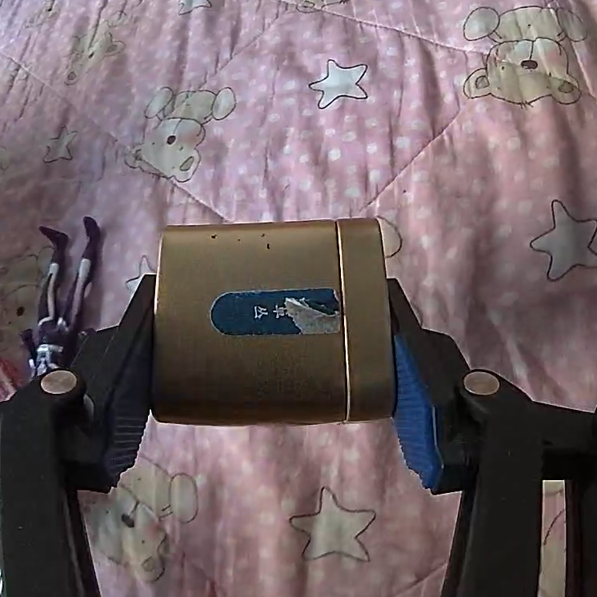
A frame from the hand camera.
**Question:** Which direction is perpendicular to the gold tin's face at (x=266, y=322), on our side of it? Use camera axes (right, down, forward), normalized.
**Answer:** (-0.03, -0.27, -0.96)

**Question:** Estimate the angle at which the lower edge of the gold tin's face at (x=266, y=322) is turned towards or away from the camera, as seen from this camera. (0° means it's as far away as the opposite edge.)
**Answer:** towards the camera by 13°

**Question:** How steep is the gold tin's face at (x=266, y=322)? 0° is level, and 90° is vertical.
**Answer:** 18°

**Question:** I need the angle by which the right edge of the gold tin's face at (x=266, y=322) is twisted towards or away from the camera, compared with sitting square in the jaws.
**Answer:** towards the camera by 5°

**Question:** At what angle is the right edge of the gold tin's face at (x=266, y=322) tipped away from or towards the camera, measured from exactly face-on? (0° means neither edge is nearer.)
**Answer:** towards the camera by 5°

